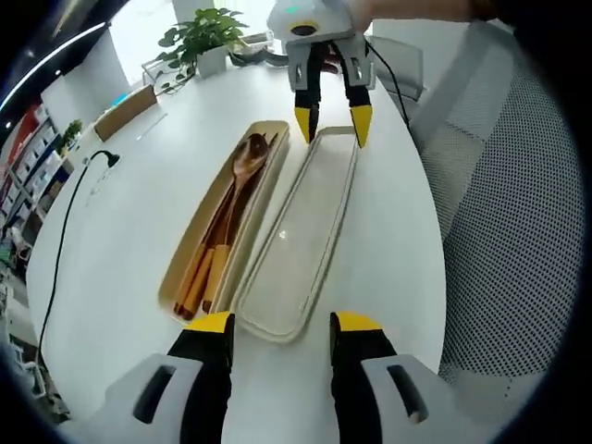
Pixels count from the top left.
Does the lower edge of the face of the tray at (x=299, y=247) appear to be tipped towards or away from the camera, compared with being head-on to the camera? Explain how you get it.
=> Normal (right, down, forward): x=-0.07, y=-0.54, z=-0.84
Result: towards
